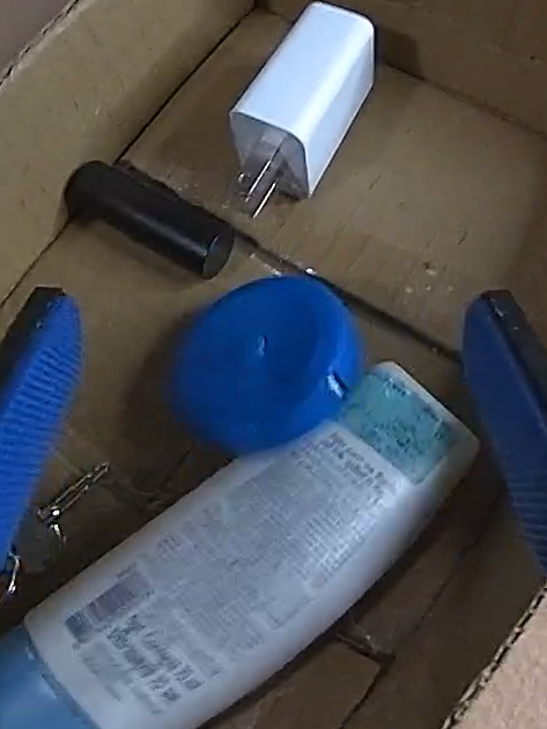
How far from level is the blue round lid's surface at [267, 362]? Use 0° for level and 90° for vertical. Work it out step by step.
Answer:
Normal (right, down, forward): x=-0.36, y=-0.44, z=-0.83
Up: x=-0.11, y=-0.25, z=-0.96
Result: 19°
